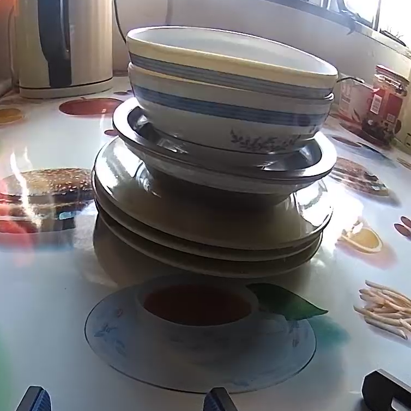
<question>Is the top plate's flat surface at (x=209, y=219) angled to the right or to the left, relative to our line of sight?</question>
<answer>right</answer>
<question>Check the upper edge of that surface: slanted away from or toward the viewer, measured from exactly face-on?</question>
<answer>away</answer>
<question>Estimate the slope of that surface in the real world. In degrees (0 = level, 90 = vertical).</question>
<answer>3°</answer>
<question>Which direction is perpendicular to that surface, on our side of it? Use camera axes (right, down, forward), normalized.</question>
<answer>(0.15, -0.81, -0.57)</answer>
